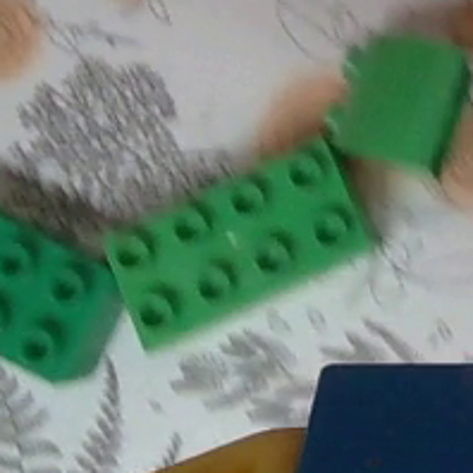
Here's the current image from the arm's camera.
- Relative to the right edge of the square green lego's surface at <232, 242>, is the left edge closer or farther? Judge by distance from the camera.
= farther
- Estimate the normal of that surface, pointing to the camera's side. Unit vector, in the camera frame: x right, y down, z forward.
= x=-0.30, y=-0.06, z=-0.95
